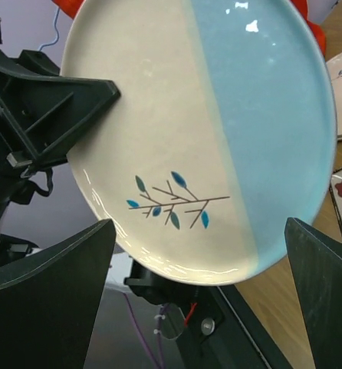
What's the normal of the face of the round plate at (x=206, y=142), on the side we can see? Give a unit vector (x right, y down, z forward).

x=-0.59, y=0.28, z=-0.76

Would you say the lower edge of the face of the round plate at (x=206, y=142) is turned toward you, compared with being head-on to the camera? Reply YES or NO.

NO

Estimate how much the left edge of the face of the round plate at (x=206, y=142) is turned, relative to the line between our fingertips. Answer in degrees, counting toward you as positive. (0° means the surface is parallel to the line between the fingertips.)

-29

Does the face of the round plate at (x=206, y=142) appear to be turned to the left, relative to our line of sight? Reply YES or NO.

YES

